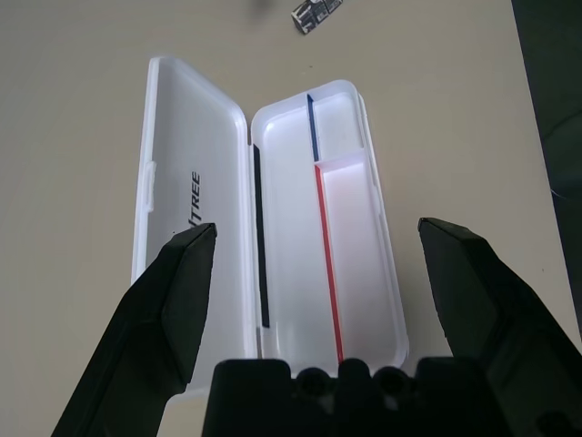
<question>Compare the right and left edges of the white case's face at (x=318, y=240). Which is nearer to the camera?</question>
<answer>right</answer>
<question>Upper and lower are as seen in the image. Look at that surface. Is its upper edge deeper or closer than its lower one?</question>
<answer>deeper</answer>
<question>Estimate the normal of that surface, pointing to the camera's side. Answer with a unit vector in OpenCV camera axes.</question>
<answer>(-0.36, -0.32, -0.88)</answer>
